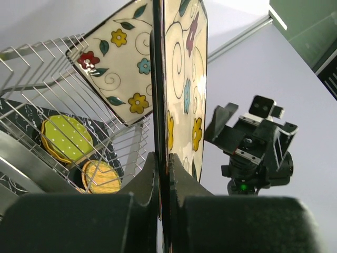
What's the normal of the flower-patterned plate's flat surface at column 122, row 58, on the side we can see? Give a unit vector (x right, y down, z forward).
x=0.14, y=0.40, z=-0.91
